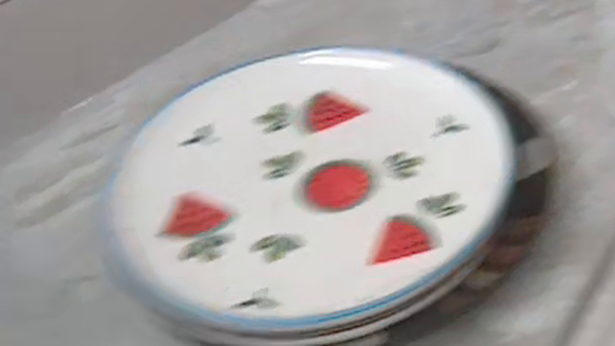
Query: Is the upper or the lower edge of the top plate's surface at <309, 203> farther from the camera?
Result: the upper edge
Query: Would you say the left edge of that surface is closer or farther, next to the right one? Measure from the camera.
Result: farther
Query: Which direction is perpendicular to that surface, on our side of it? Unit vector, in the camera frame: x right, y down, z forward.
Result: (-0.17, -0.77, -0.62)
